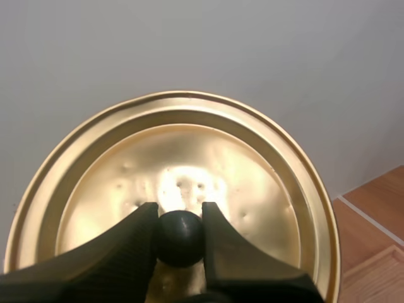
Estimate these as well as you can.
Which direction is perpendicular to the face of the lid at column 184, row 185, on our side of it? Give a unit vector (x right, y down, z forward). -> (0.04, -0.24, -0.97)
